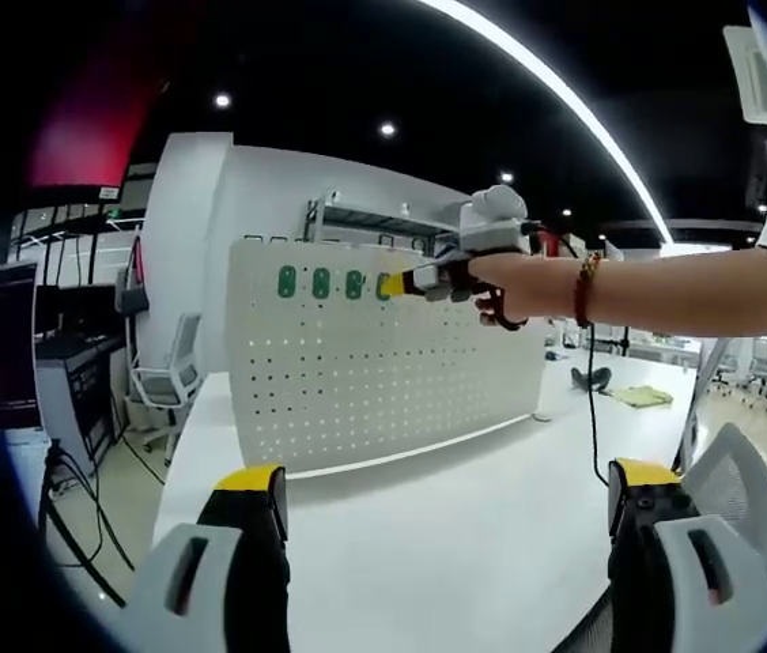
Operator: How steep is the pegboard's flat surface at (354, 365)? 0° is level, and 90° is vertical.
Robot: 90 deg
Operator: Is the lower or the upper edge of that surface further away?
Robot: Lower
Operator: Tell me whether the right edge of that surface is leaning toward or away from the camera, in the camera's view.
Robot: Away
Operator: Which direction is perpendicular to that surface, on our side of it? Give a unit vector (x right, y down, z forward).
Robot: (0.42, 0.11, -0.90)
